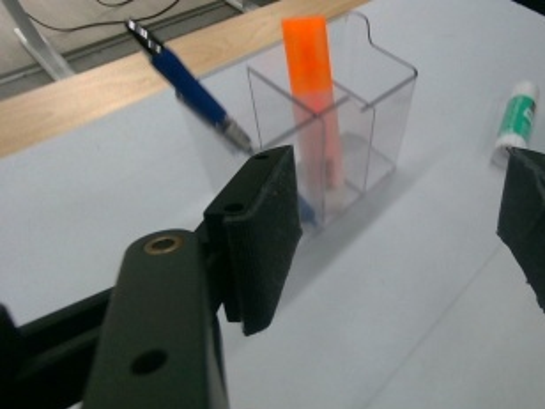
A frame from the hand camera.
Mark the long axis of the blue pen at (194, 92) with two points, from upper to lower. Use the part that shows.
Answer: (127, 21) and (249, 151)
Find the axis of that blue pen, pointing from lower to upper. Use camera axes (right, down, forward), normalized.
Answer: (-0.58, -0.59, -0.55)
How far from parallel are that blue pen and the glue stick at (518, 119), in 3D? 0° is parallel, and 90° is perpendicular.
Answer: 82 deg
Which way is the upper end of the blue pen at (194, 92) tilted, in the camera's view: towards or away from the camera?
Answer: towards the camera
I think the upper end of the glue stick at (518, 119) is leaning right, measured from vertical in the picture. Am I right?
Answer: yes
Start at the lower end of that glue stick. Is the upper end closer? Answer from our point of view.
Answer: no
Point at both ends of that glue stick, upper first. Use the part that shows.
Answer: (530, 83) and (507, 154)
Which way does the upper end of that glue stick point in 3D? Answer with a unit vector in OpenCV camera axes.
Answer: (0.54, -0.71, 0.46)
